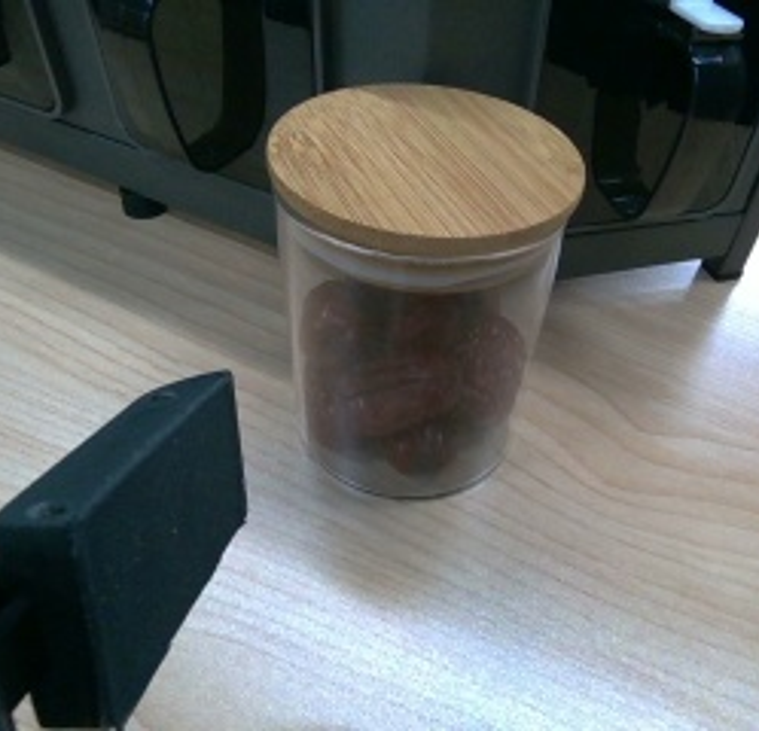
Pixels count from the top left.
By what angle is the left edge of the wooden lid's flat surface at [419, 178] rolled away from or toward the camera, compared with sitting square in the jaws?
toward the camera by 6 degrees

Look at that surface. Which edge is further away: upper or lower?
the upper edge

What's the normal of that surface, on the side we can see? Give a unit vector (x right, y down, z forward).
[0.01, -0.70, -0.71]

